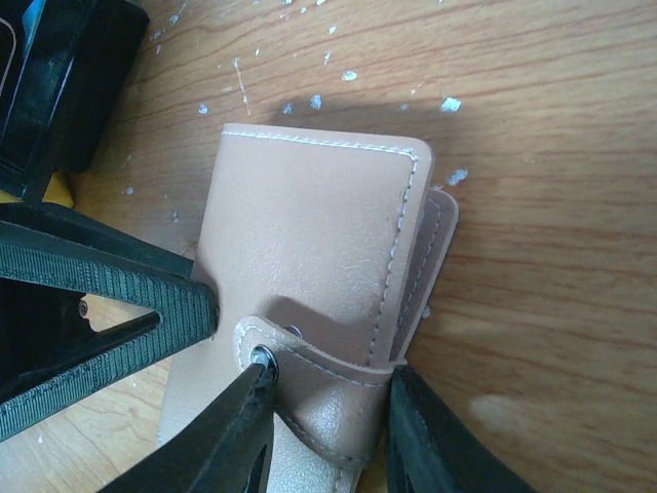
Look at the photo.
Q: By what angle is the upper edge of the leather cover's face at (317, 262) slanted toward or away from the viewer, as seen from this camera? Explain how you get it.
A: Normal (right, down, forward): (-0.61, -0.07, -0.79)
Result: Away by 3 degrees
